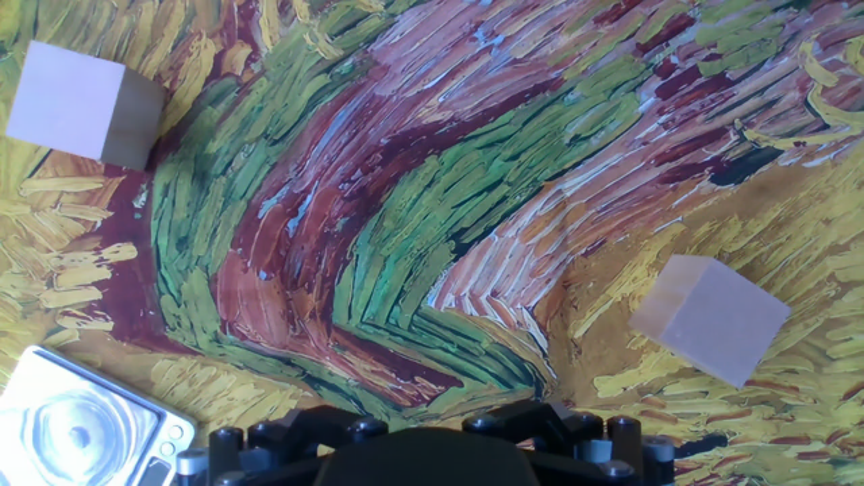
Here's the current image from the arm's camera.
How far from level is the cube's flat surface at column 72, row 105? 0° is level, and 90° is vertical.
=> 1 degree
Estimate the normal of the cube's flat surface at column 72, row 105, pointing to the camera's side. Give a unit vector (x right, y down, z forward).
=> (0.03, 0.01, -1.00)
